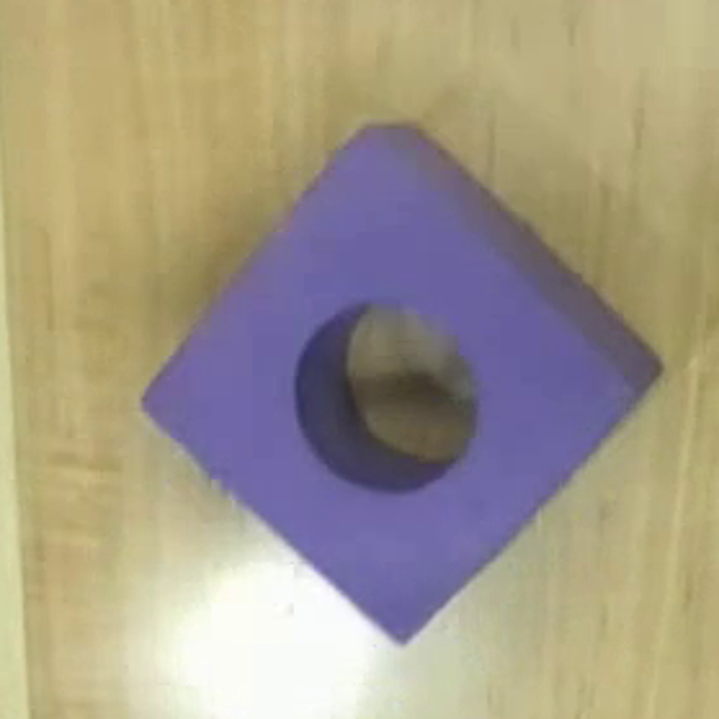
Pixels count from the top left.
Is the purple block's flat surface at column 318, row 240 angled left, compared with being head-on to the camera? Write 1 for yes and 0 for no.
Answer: 1
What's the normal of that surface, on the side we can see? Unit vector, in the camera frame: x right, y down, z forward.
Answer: (-0.28, 0.15, -0.95)
